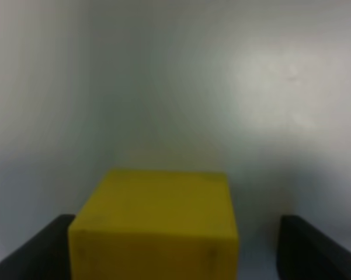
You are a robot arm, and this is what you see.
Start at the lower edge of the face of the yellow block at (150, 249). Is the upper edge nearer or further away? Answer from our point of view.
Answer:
Nearer.
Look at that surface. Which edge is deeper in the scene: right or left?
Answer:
Left.
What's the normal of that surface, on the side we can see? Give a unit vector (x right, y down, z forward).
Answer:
[-0.07, 0.18, -0.98]
